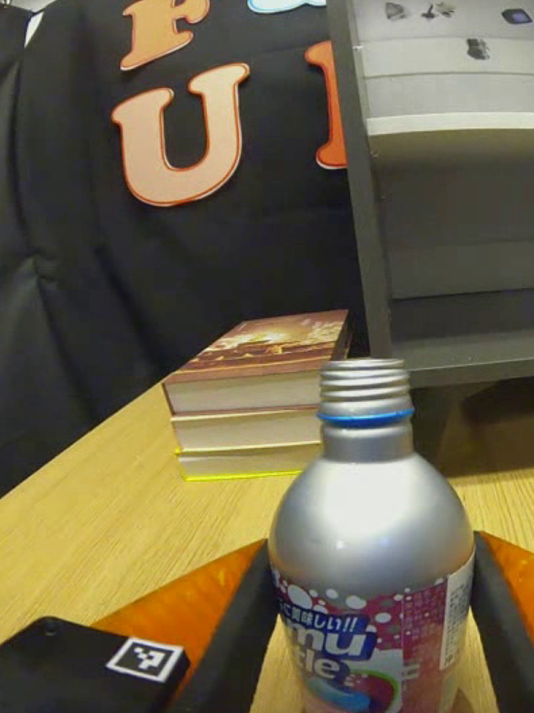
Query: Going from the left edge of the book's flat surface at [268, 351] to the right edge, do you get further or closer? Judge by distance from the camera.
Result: closer
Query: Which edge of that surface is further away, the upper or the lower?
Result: the upper edge
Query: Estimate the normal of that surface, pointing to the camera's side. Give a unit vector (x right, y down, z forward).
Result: x=-0.21, y=-0.93, z=-0.30
